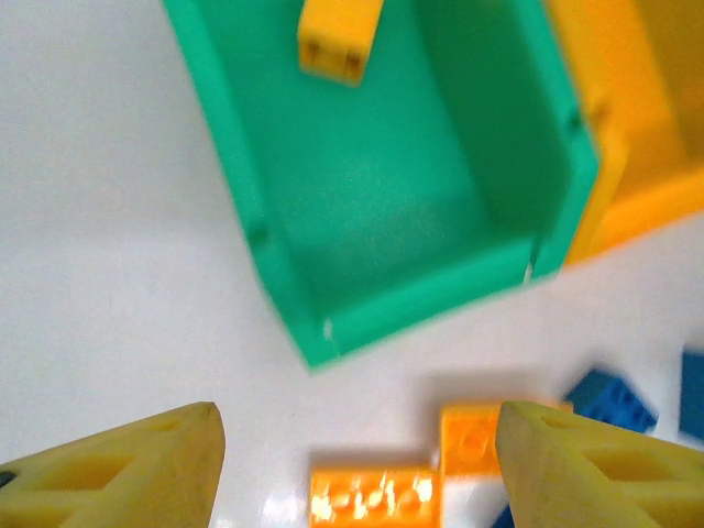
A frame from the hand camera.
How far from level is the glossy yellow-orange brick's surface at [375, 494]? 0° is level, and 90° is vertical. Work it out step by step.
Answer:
Normal (right, down, forward): (0.08, 0.02, -1.00)
Up: (0.11, 0.01, -0.99)
Result: 2 deg.
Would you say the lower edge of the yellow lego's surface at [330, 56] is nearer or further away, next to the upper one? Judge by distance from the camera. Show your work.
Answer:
Normal (right, down, forward): (-0.23, 0.97, -0.08)
Result: Further away.
